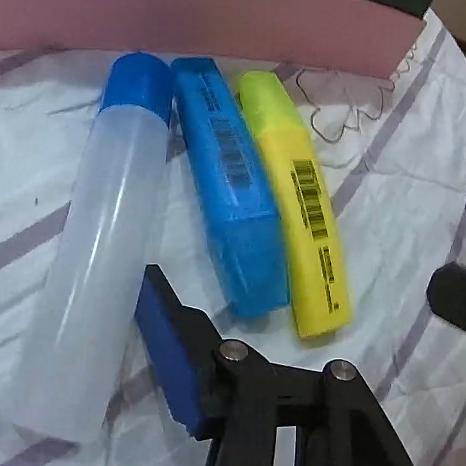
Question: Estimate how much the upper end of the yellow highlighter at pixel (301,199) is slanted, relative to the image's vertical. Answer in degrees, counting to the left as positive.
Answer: 15

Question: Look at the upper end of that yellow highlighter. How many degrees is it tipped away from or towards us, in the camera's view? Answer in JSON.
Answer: {"direction": "away", "degrees": 19}

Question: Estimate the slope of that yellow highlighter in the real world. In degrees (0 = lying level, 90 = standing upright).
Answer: 0 degrees

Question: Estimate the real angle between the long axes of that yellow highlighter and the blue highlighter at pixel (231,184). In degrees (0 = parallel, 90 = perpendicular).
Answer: 3 degrees

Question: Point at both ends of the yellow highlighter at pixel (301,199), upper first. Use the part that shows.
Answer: (254,67) and (327,336)

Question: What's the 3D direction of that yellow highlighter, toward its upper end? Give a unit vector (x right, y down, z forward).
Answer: [-0.21, -0.94, 0.26]

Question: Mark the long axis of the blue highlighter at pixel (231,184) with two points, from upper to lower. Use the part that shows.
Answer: (185,55) and (263,316)

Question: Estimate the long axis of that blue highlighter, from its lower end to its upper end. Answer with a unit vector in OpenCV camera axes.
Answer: [-0.25, -0.92, 0.30]

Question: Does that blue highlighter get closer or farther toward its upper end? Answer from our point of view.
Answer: Farther

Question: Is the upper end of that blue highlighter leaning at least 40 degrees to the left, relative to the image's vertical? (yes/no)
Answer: No

